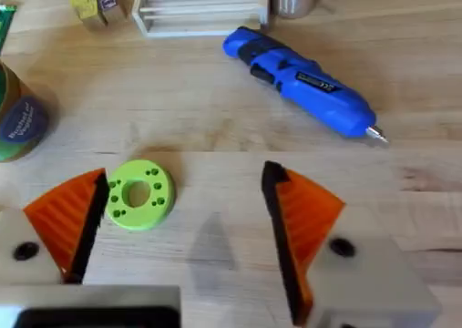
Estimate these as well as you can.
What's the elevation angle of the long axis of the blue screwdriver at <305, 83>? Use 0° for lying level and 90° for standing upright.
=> 1°
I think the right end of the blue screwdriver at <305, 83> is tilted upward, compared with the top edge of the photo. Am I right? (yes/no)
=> No
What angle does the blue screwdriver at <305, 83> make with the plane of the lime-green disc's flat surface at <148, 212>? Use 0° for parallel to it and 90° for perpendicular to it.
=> 0°
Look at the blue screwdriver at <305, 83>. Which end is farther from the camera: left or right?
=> Left
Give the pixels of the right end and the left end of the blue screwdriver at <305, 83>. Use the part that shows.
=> <387, 141> and <230, 31>
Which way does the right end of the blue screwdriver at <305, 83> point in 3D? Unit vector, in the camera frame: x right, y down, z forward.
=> x=0.68, y=0.66, z=-0.31
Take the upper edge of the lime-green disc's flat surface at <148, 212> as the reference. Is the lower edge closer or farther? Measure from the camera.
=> Closer
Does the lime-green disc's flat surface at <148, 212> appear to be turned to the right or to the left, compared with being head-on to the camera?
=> Left
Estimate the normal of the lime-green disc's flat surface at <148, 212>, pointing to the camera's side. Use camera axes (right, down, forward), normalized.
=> x=-0.09, y=-0.35, z=-0.93
